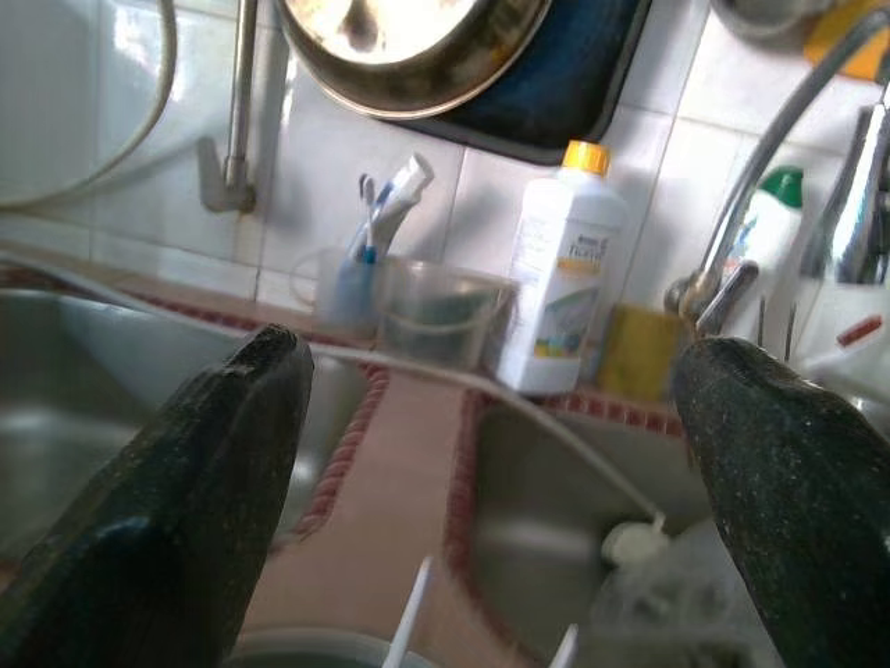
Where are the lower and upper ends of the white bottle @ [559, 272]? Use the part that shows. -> [534, 396] and [585, 142]
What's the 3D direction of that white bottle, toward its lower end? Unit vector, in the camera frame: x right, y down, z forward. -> x=-0.16, y=0.96, z=0.23
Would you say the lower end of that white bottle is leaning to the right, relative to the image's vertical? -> no
